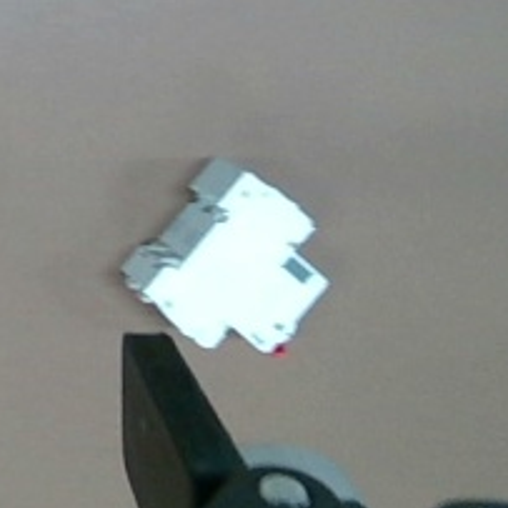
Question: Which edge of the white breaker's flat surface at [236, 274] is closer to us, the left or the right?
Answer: left

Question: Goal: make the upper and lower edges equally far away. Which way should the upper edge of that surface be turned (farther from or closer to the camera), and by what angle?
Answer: turn it farther from the camera by 19°

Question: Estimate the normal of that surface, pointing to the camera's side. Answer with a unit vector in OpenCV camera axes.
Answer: (0.42, 0.29, -0.86)

